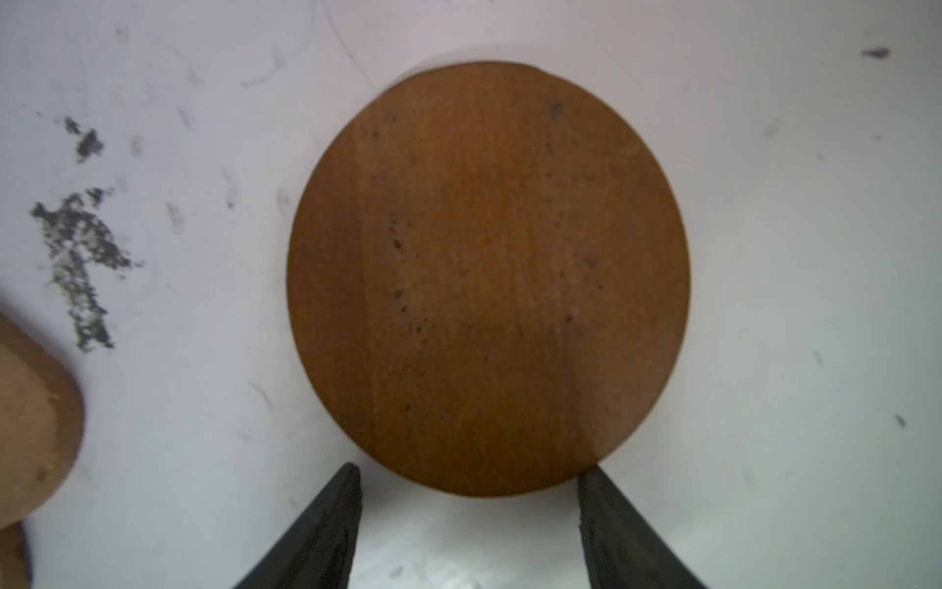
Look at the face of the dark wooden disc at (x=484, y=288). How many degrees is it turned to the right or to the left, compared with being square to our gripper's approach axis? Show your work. Normal (right, down, forward): [-0.01, -0.04, -1.00]
Fingers: [0.00, -0.45, 0.89]
Result: Left by 1°
